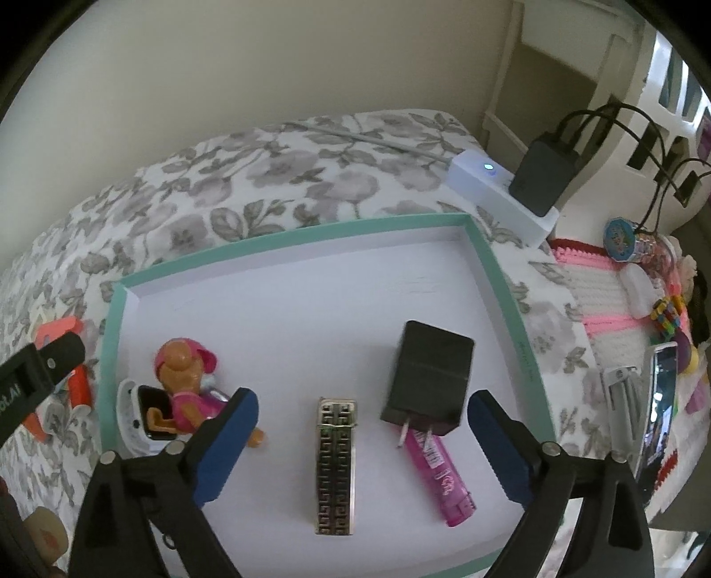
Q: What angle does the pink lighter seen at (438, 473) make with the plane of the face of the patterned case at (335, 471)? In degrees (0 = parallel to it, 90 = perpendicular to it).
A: 0°
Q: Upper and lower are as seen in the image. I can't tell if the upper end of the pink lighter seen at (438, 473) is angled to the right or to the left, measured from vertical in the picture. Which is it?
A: to the left
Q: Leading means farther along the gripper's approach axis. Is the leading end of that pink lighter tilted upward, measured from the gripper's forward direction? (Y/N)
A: Y
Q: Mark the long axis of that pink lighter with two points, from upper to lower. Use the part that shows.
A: (410, 426) and (467, 520)
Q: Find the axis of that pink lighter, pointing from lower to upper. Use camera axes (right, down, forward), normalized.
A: [-0.47, -0.77, 0.43]
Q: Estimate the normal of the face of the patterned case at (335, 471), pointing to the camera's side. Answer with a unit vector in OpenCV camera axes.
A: [-0.01, -0.49, -0.87]
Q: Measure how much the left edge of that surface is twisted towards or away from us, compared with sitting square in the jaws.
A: 0°
